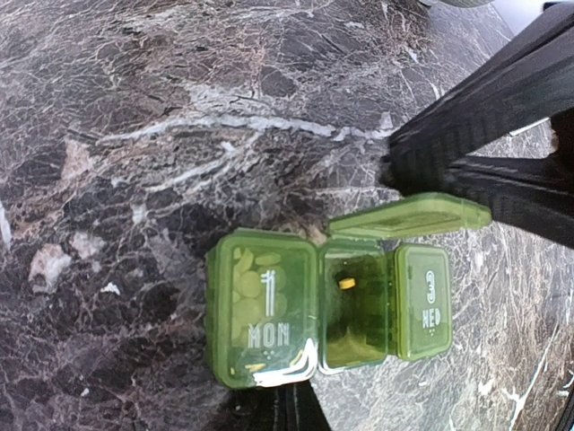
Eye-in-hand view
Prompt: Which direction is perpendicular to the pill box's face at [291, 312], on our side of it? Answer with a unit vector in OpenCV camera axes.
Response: [0.38, -0.21, -0.90]

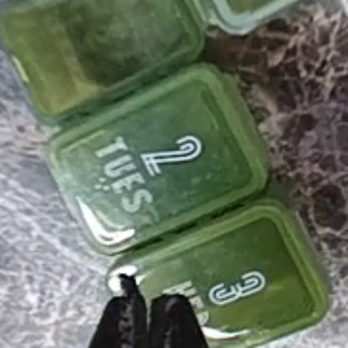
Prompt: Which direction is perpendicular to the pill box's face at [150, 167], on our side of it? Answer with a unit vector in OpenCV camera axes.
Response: [-0.20, 0.24, -0.95]

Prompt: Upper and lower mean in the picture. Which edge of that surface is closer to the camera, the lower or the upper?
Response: the upper edge

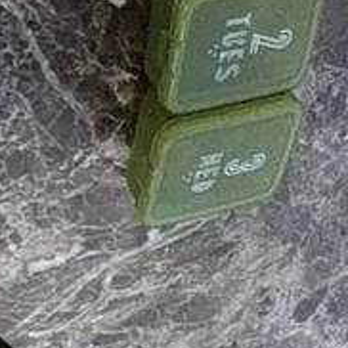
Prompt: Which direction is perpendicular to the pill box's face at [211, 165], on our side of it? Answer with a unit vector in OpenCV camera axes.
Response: [0.43, 0.60, -0.68]

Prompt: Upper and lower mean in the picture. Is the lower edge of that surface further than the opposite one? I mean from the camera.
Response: yes

